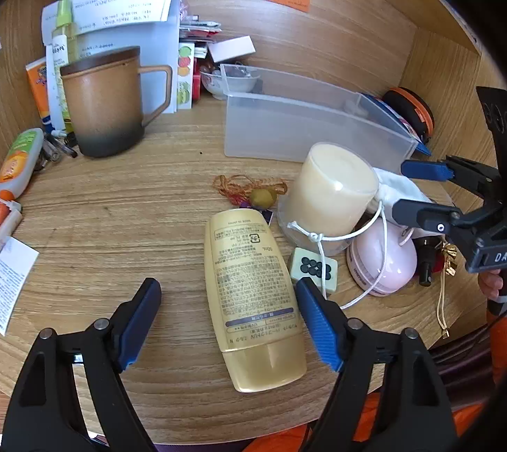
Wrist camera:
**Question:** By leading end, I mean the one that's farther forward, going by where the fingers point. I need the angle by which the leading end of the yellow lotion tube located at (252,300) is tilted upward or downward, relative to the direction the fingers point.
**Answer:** Up by 42 deg

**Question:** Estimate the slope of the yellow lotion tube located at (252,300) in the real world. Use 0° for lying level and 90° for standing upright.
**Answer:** 3 deg

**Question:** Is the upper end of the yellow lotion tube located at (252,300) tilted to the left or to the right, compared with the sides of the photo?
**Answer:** Left

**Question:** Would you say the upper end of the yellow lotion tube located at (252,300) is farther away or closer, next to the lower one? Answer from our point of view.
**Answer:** Farther away

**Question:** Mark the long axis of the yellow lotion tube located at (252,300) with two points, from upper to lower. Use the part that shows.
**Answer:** (231,209) and (271,389)

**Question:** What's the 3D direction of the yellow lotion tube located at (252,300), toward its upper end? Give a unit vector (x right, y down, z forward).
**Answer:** (-0.23, -0.83, 0.51)

